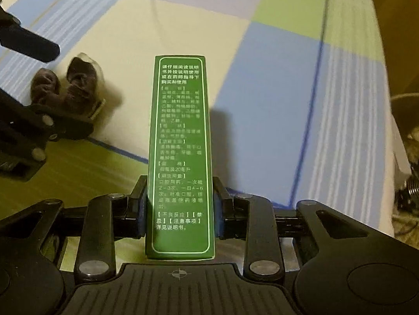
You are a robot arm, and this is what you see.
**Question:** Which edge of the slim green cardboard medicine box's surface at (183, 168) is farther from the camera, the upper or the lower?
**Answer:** upper

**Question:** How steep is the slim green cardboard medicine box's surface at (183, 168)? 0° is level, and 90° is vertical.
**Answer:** 2 deg

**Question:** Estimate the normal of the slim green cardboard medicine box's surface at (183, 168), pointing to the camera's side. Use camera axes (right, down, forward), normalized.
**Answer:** (0.09, -0.39, -0.92)

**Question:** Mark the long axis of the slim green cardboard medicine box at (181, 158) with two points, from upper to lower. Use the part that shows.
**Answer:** (182, 55) and (179, 260)

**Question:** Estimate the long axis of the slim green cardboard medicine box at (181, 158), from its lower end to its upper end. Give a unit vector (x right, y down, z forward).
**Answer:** (-0.03, -0.92, 0.39)

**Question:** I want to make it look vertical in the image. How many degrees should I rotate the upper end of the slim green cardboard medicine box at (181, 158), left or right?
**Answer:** turn it left by 1 deg

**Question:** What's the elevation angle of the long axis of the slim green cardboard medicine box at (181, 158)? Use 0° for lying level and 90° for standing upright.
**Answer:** 1 deg

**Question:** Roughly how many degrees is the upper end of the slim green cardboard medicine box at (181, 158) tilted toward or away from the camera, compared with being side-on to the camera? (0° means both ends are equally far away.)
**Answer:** away by 26 deg

